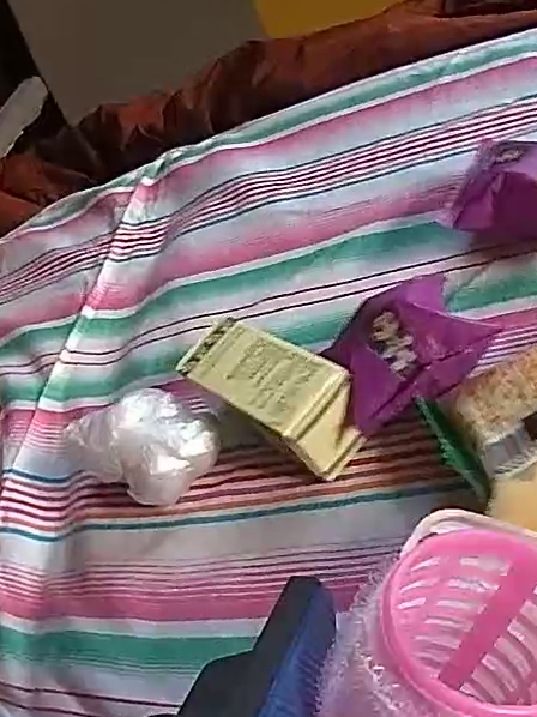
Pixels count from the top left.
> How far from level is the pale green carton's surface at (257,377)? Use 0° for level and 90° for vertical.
2°
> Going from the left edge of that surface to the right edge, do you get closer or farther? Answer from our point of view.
closer
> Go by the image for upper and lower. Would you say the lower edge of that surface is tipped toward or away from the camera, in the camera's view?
toward
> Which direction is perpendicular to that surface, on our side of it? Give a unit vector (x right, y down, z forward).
(-0.47, -0.62, -0.63)
